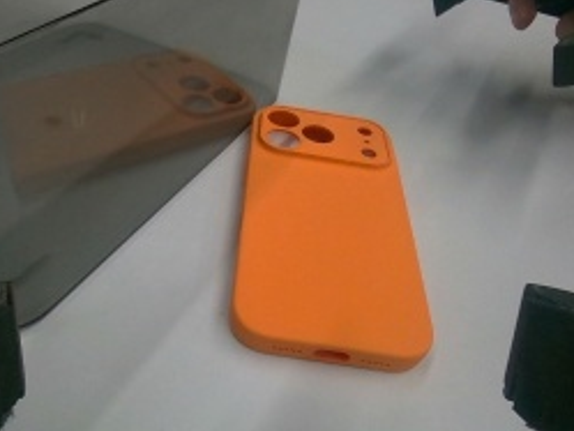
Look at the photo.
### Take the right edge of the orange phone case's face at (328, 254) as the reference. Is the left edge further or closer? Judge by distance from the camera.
Closer

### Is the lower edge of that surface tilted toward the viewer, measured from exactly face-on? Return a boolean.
True

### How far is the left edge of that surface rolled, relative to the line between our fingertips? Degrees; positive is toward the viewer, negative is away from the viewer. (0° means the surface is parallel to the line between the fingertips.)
6

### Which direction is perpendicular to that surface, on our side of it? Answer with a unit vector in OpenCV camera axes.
(0.20, -0.72, -0.66)

